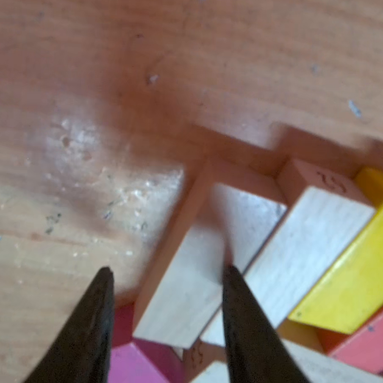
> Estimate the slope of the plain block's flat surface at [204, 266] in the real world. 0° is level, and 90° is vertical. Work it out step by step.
Normal (right, down, forward): [0.07, 0.63, -0.77]
Up: [0.09, 0.64, -0.77]
Result: 1°
